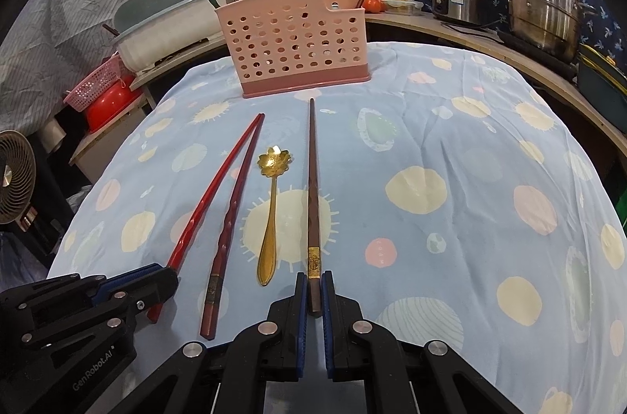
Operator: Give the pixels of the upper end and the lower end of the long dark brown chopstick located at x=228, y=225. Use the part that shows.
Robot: x=263, y=113 and x=206, y=339
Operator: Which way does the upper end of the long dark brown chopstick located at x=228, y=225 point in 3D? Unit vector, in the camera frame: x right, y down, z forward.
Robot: (0.00, -0.75, 0.66)
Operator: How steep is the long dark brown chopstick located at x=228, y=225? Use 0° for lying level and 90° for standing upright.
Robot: 2°
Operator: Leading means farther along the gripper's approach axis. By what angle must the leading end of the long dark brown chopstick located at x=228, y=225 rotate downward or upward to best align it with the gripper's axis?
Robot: turn it 37° down
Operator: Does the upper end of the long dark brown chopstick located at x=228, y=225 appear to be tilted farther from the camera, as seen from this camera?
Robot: yes
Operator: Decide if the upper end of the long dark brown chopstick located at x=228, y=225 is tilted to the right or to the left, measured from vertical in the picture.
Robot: right
